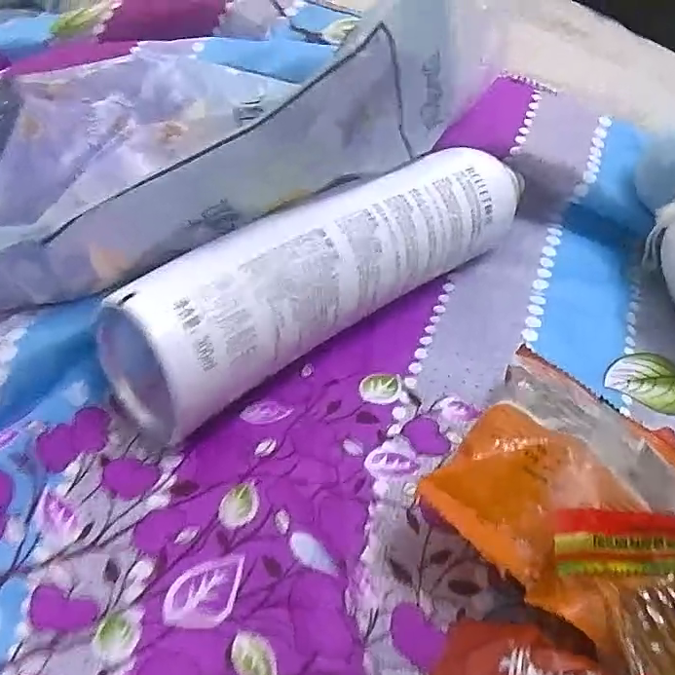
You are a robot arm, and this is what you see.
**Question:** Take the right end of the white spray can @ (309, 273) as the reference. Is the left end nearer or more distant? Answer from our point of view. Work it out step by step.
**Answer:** Ends: left (112, 394); right (522, 180)
Axis, right to left (right, down, forward): x=-0.70, y=0.40, z=-0.59
Result: Nearer

